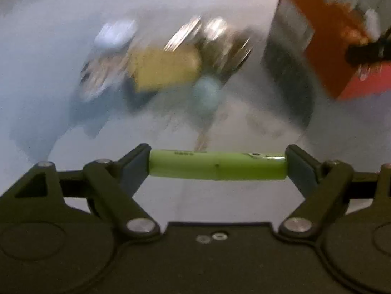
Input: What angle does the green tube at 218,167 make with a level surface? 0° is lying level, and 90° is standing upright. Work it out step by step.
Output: Ends: right 286,167; left 149,162
Axis, left to right (right, down, forward): [0.99, 0.04, -0.11]
Up: [0.10, -0.48, -0.87]
Result: 10 deg
